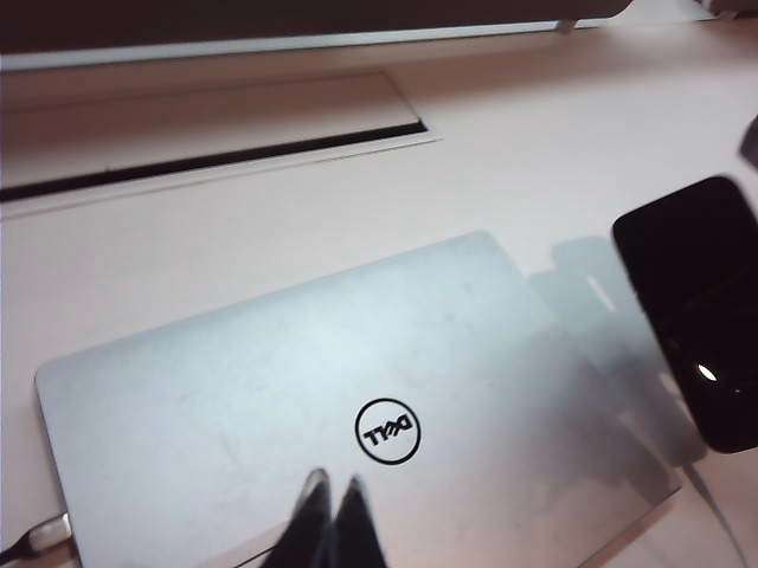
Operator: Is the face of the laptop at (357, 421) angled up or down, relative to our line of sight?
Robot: Up
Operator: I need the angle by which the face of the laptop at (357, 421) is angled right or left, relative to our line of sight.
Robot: Right by 12°
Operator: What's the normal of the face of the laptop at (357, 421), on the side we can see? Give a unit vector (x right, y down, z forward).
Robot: x=0.24, y=-0.58, z=-0.78
